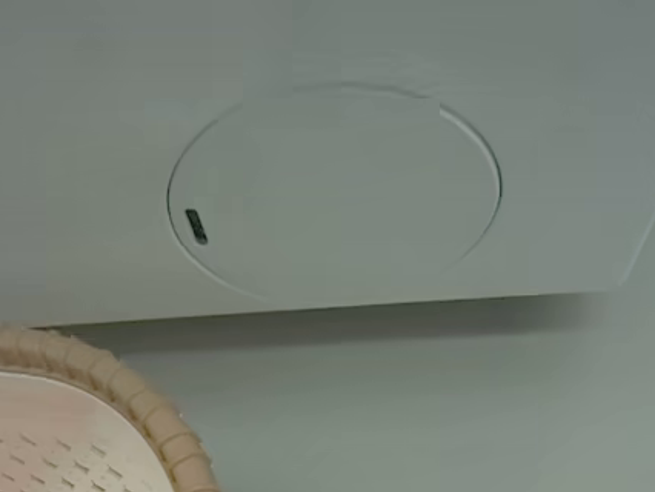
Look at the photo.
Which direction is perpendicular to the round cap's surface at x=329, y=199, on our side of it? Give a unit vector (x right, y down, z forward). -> (-0.05, 0.78, -0.63)
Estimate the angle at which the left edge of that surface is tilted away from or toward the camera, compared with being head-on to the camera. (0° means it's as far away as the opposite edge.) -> 4 degrees away
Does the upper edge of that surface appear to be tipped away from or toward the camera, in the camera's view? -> toward
